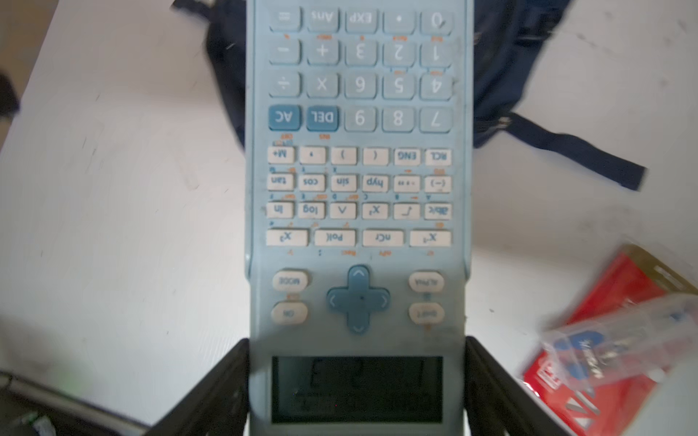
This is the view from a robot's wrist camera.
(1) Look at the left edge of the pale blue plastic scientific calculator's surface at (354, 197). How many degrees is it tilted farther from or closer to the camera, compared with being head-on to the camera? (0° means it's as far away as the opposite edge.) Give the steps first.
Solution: Normal (right, down, forward): x=-0.01, y=-0.03, z=-1.00
Result: closer to the camera by 1°
